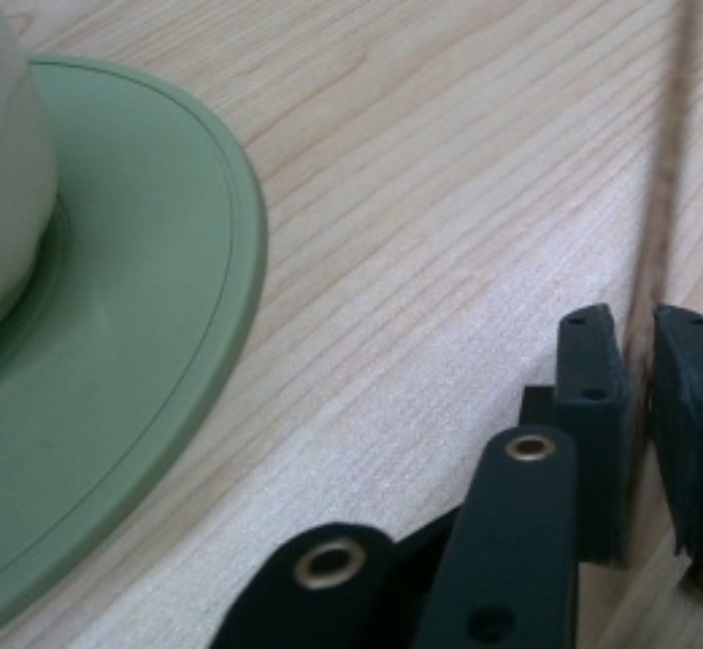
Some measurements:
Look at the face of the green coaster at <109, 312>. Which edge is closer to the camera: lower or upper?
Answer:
The lower edge
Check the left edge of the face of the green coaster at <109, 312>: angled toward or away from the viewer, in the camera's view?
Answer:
Away from the viewer
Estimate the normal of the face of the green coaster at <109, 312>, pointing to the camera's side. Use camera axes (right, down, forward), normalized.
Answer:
[-0.29, -0.50, -0.82]
